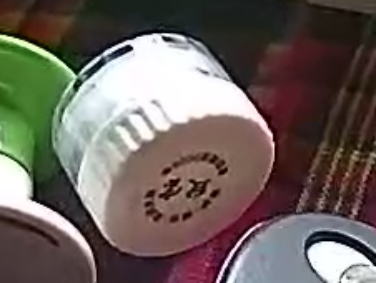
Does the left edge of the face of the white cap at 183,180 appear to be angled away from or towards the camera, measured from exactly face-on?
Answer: Towards the camera.
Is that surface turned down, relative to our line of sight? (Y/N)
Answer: Y
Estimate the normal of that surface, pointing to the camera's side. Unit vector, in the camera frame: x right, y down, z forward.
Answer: (0.40, 0.62, -0.67)
